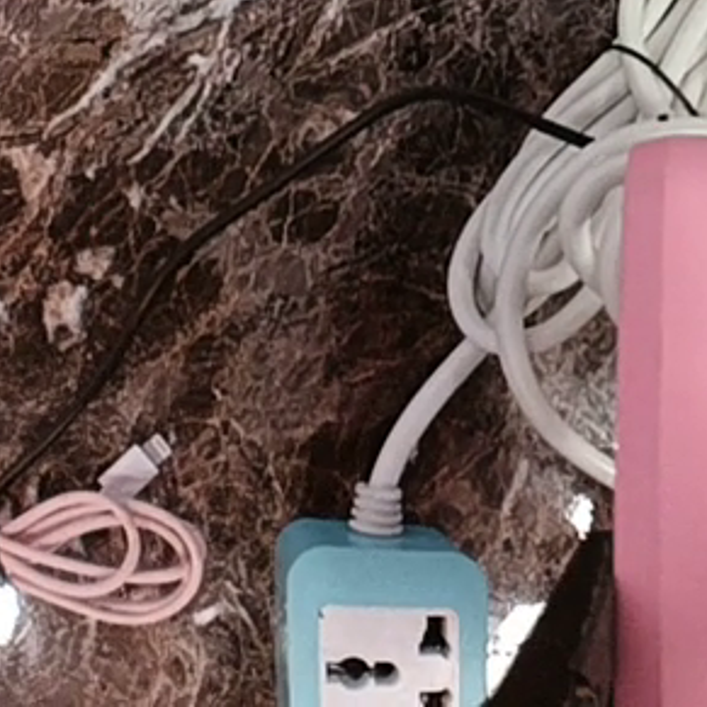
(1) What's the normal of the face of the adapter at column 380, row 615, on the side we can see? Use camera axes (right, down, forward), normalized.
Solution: [0.15, 0.01, -0.99]
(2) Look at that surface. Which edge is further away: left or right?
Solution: right
